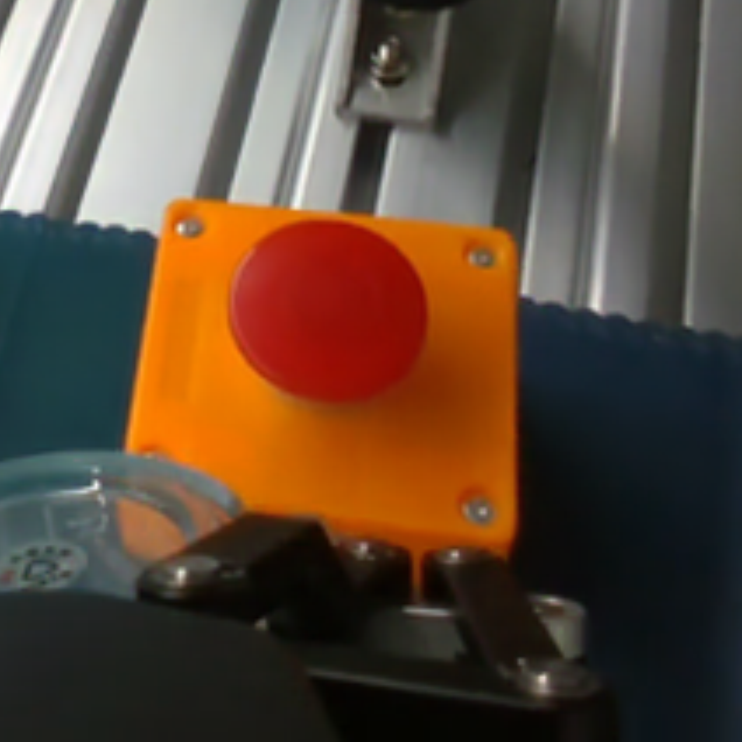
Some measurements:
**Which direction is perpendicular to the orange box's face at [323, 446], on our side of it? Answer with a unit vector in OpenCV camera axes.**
[0.06, -0.46, -0.89]

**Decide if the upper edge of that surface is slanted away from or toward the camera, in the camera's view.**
Away

